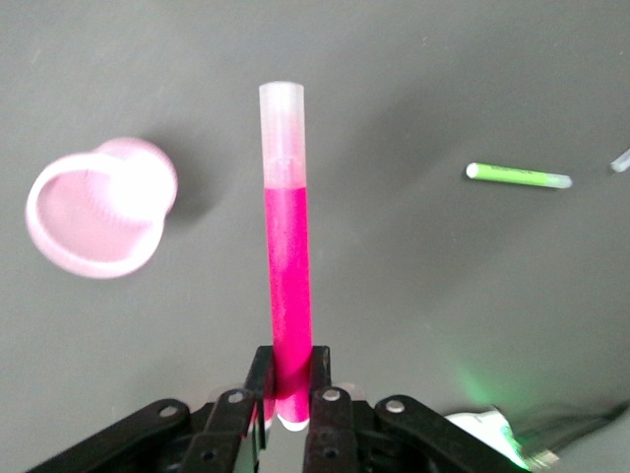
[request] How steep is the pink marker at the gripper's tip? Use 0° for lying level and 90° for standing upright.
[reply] 13 degrees
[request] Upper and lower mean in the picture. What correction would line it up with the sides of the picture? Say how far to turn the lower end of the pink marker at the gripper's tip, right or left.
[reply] turn it left by 3 degrees
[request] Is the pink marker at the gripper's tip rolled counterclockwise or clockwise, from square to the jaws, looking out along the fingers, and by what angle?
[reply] counterclockwise by 1 degree
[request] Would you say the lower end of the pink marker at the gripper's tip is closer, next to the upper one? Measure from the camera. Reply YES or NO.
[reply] NO
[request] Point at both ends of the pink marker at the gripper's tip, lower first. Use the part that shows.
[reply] (296, 430) and (280, 82)
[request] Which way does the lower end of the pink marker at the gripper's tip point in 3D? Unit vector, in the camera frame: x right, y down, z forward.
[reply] x=0.03, y=0.99, z=0.17
